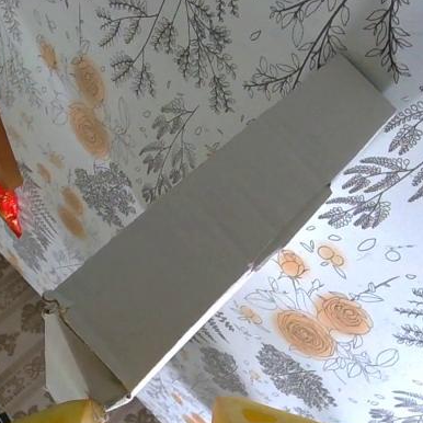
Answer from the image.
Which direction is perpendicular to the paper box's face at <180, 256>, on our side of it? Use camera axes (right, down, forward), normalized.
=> x=0.29, y=-0.45, z=-0.85
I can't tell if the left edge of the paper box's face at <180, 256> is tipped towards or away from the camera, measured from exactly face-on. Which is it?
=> Towards
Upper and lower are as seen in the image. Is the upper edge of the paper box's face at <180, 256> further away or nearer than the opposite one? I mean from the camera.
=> Further away
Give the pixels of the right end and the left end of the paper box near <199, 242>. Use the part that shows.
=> <369, 82> and <45, 387>
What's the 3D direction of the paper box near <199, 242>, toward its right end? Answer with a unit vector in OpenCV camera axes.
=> x=0.63, y=-0.58, z=0.52
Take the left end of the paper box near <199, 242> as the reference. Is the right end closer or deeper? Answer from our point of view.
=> Deeper
